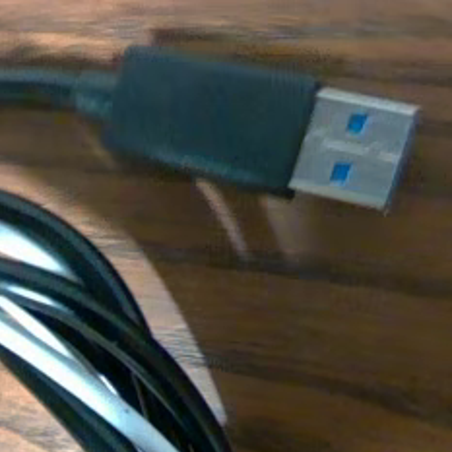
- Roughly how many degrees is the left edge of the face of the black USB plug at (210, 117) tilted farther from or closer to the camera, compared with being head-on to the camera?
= Farther by 19°.
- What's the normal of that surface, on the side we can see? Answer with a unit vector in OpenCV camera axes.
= (-0.30, -0.03, -0.95)
